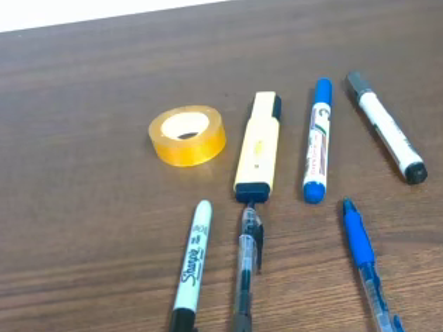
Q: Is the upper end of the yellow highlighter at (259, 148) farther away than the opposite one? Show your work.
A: Ends: upper (269, 91); lower (250, 204)
Axis, lower to upper (right, down, forward): [0.17, -0.67, 0.72]
Result: yes
